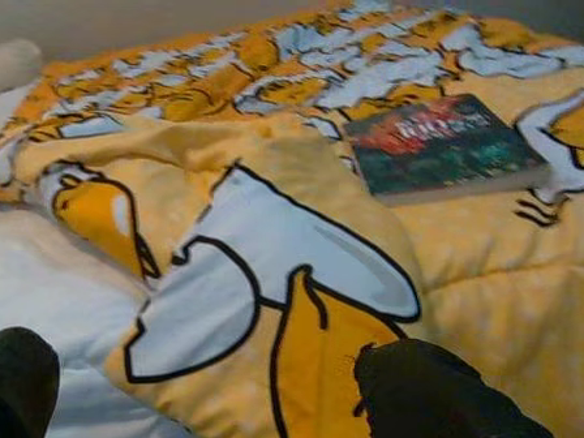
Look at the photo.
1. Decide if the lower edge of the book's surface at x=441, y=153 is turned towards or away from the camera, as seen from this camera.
Towards
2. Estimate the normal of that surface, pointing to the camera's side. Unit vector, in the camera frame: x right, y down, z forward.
[-0.16, -0.86, -0.49]
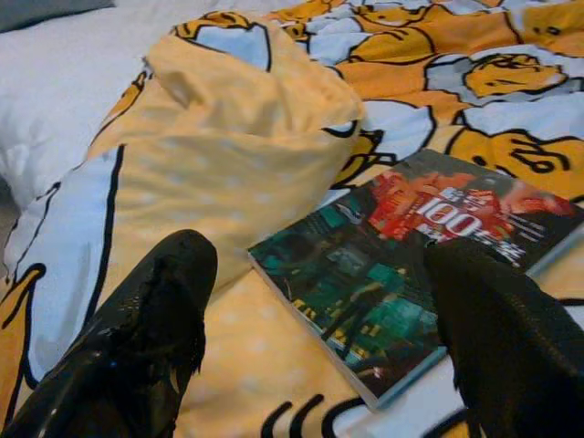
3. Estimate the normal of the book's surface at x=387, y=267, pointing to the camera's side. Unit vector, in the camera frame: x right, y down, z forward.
[-0.18, -0.76, -0.62]
